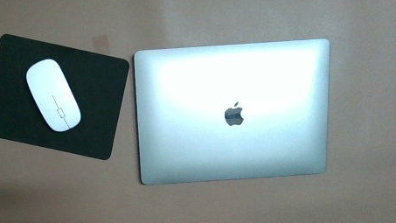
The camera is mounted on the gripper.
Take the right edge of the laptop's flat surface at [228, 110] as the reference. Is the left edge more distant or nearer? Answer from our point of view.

nearer

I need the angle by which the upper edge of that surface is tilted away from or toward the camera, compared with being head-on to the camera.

1° away

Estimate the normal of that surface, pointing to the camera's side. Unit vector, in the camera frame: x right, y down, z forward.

(0.22, -0.02, -0.97)

